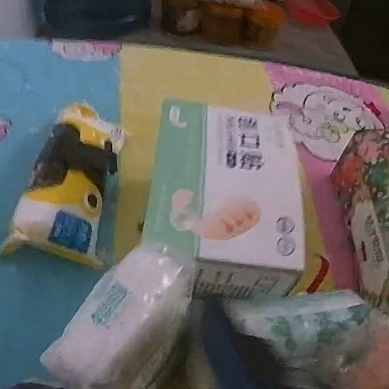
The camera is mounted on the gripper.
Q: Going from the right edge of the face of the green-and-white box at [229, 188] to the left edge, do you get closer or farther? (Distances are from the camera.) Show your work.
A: Normal (right, down, forward): (0.11, -0.59, -0.80)
Result: closer
